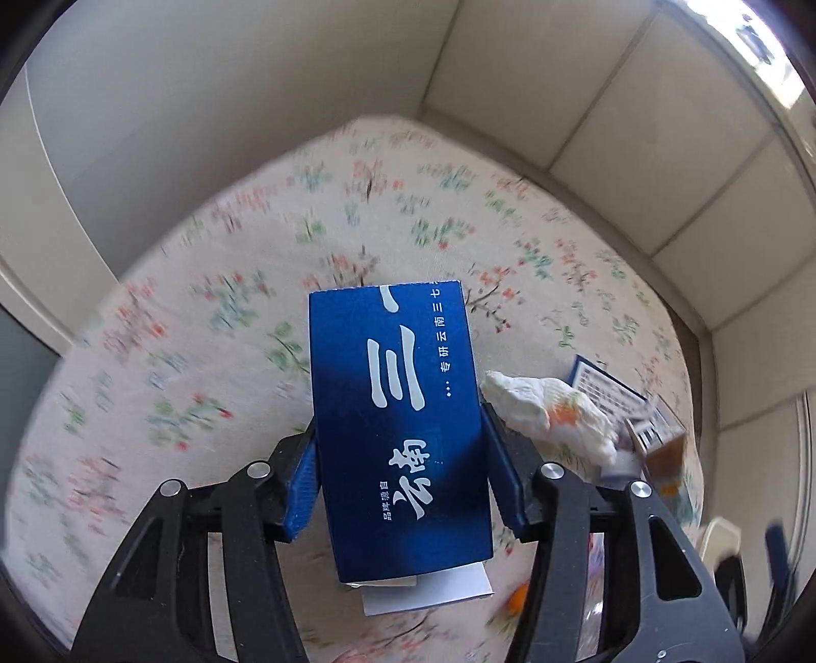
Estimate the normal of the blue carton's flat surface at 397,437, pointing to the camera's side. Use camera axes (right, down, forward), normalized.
[0.12, -0.28, -0.95]
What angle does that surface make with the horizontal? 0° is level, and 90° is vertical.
10 deg.
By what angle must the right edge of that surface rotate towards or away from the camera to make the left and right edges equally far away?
Turn it 5 deg towards the camera.
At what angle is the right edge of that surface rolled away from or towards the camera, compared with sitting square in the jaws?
6 deg away.
